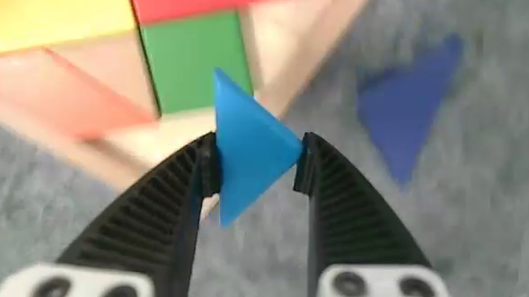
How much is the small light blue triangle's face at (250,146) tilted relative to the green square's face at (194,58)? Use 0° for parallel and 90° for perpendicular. 8°
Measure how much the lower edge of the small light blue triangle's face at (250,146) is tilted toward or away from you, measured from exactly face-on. 29° away from me
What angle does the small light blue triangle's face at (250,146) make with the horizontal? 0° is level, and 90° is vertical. 7°
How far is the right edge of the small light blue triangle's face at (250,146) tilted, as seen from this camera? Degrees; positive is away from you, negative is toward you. -6
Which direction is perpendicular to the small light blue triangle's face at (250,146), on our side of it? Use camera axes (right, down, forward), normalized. x=-0.06, y=0.49, z=-0.87
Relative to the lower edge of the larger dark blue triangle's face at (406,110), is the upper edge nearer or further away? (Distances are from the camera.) Nearer
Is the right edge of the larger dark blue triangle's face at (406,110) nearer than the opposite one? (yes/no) No
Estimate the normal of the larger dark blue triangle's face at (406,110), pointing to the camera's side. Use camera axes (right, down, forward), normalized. x=0.08, y=0.45, z=-0.89
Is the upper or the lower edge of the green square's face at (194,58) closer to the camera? The upper edge
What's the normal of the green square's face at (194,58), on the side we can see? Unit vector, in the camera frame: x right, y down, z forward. x=0.03, y=0.39, z=-0.92
